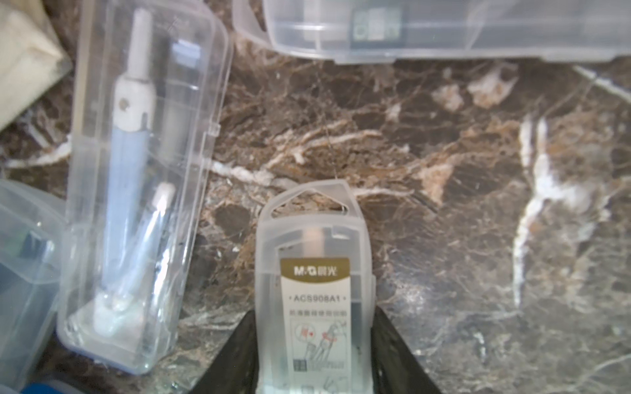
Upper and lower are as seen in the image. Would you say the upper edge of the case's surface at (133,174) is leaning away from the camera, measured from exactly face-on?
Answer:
No
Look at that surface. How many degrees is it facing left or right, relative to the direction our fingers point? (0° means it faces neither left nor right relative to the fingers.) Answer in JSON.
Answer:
{"direction": "left", "degrees": 2}
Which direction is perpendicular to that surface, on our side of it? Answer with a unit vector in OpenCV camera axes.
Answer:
x=-0.03, y=0.21, z=-0.98
